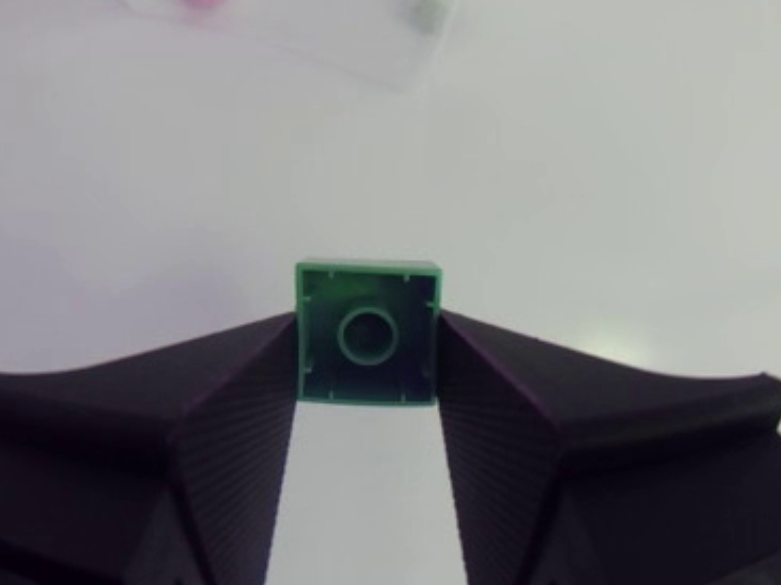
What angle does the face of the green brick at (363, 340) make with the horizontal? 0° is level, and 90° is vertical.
16°.

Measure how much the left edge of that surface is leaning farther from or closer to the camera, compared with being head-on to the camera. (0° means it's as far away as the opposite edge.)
3° farther from the camera.

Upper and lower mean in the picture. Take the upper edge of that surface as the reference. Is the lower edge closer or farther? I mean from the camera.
Farther.

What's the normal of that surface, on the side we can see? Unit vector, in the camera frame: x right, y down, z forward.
(0.00, 0.15, -0.99)

